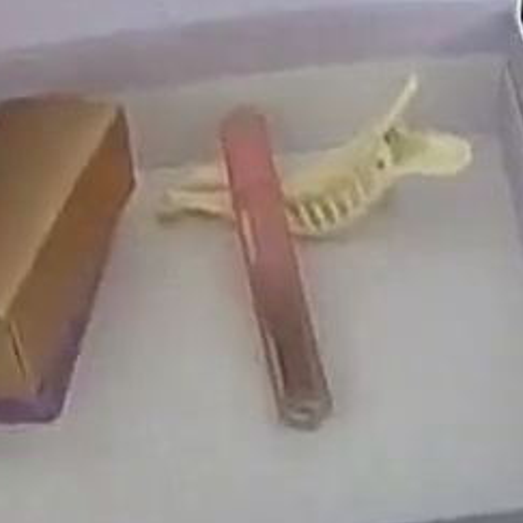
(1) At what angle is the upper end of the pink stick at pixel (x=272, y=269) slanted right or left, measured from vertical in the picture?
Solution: 13 degrees left
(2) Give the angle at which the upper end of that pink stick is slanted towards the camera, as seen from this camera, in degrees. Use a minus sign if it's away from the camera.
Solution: -42
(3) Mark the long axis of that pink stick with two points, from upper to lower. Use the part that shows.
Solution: (x=237, y=109) and (x=311, y=428)
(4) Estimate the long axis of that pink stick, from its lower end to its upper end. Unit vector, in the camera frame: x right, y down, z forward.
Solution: (-0.18, -0.72, 0.67)
